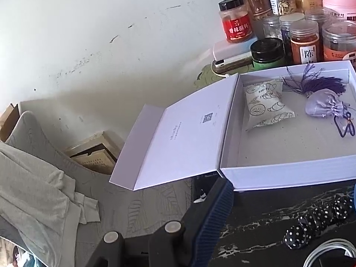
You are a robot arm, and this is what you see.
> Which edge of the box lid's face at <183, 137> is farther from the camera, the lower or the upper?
Upper.
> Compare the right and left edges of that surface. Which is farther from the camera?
Left.
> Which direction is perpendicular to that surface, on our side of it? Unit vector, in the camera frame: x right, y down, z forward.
(-0.68, -0.59, -0.43)
